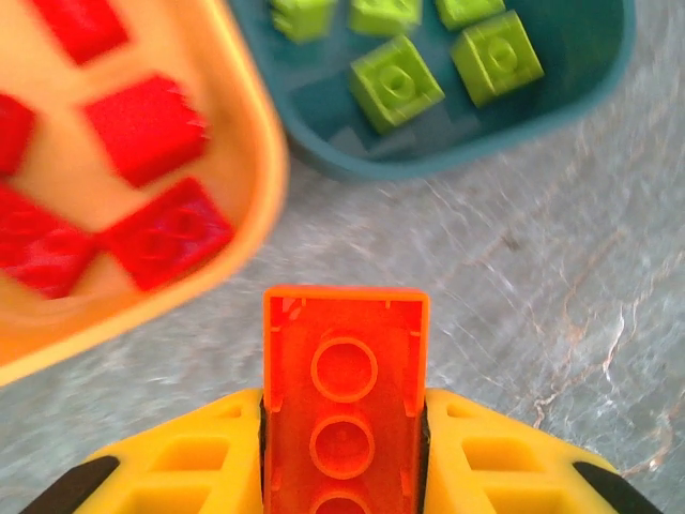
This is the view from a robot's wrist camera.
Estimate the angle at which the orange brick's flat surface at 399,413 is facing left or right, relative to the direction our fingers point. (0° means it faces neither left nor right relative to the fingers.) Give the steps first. Normal (right, down, forward): [-0.01, 0.00, -1.00]
Fingers: [0.00, -0.43, 0.90]
Result: 0 degrees
